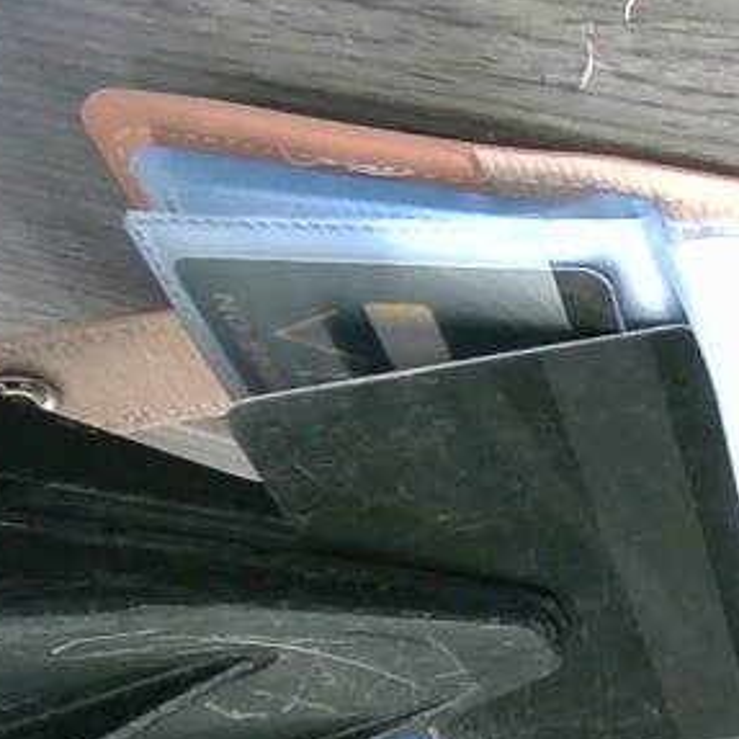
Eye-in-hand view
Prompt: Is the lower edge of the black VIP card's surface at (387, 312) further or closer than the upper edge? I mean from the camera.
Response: Further.

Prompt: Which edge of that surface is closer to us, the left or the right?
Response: Right.

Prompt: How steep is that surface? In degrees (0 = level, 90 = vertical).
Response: 15 degrees.

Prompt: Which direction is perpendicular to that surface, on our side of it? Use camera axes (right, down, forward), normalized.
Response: (-0.52, 0.49, -0.70)

